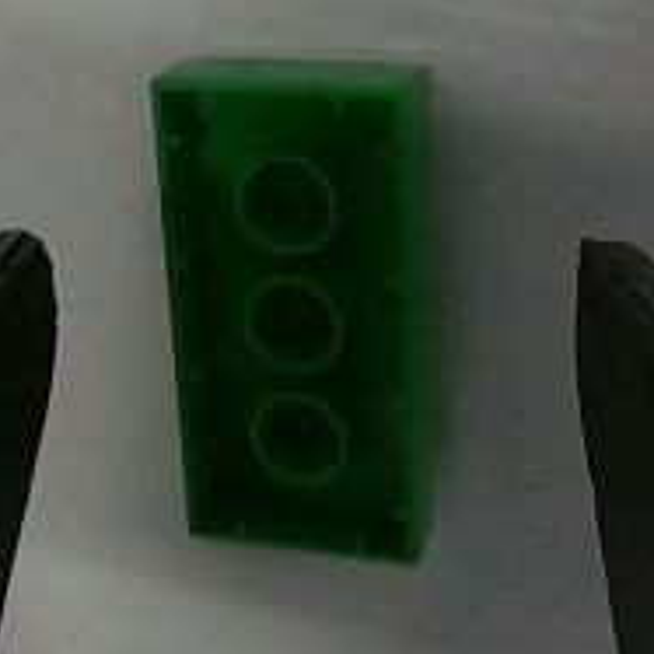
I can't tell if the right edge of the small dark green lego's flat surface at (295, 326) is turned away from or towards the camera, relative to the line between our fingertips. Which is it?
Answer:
Towards
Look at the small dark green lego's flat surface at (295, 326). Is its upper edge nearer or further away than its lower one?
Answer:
Nearer
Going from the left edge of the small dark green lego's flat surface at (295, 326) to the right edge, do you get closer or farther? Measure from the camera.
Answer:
Closer
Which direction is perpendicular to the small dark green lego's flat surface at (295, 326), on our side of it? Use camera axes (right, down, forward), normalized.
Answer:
[-0.29, 0.45, -0.85]
